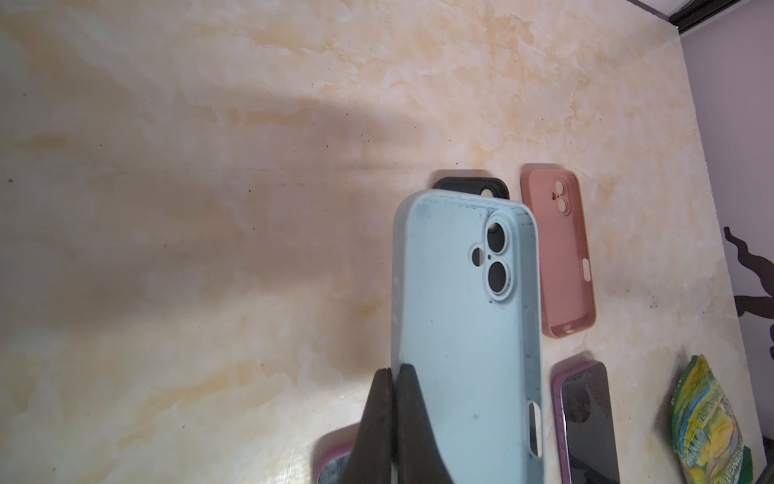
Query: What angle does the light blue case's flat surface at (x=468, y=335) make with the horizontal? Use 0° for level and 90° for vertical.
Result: 3 degrees
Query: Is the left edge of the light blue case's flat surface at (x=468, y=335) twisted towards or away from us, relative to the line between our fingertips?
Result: towards us
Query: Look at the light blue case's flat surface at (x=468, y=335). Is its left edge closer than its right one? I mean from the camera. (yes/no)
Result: yes
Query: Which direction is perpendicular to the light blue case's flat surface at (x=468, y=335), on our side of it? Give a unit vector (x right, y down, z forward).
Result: [0.45, -0.05, -0.89]
